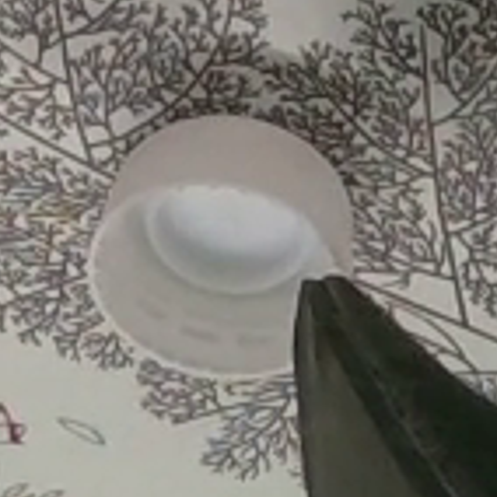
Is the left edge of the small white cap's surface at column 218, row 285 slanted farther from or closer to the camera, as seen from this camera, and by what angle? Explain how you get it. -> Normal (right, down, forward): (0.01, 0.21, -0.98)
Result: 0 deg
